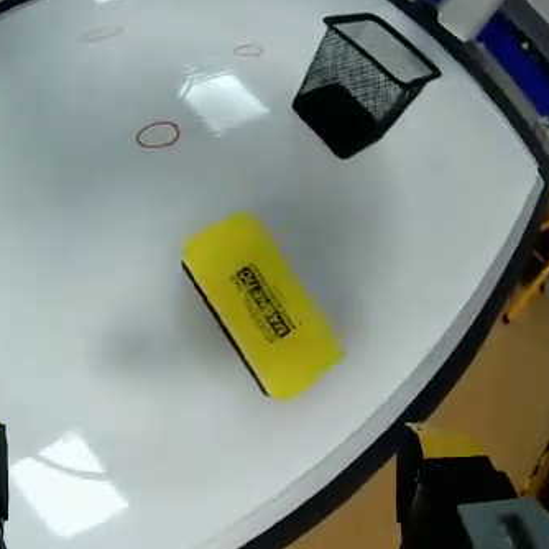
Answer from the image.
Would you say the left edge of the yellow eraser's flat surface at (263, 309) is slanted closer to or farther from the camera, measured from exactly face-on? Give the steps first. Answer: Normal (right, down, forward): (0.27, -0.28, -0.92)
Result: closer to the camera
